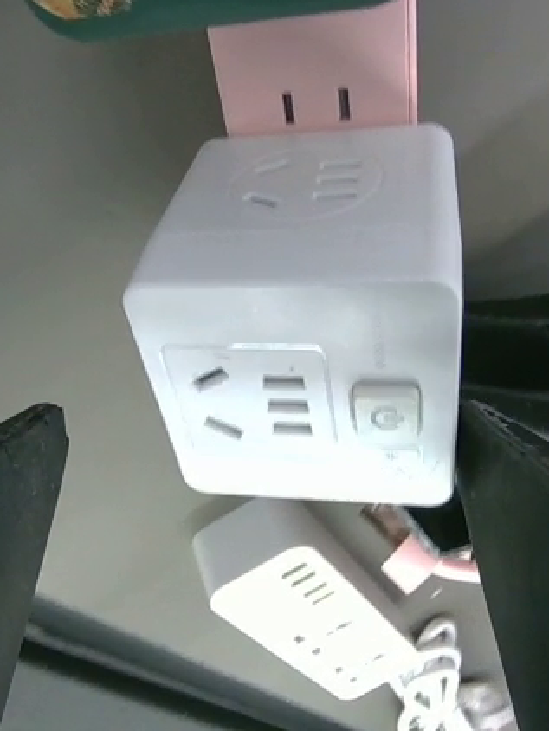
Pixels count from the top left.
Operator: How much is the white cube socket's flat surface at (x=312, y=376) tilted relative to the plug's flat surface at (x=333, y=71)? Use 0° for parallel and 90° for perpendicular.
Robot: 4°.
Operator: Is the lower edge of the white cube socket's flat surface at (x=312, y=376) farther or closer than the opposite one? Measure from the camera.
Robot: Farther.
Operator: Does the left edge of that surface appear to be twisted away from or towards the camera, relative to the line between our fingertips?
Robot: Away.
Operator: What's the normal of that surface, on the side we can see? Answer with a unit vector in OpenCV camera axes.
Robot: [-0.14, 0.66, -0.74]
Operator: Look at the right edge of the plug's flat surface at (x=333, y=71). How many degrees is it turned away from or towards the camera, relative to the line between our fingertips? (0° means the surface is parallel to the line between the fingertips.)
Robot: Towards by 6°.
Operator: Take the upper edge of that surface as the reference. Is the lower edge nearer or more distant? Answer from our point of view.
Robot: More distant.
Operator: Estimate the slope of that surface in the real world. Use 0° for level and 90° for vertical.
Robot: 23°.
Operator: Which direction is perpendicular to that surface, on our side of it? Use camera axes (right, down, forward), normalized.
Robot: [-0.09, 0.70, -0.71]
